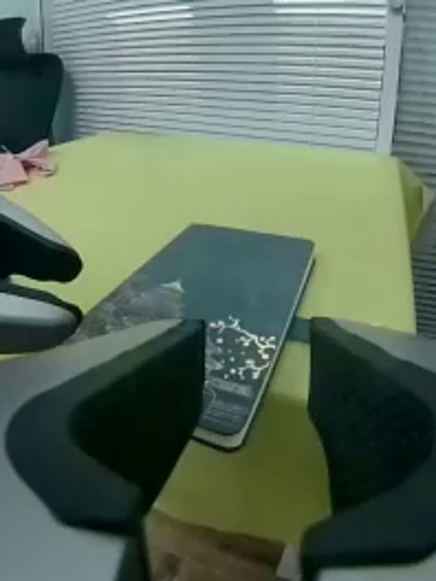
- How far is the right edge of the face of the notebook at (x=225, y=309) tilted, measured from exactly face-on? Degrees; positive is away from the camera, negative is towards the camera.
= -6
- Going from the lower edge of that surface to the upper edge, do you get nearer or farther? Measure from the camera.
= Farther
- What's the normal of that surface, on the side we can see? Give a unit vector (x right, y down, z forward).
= x=-0.08, y=-0.77, z=-0.63
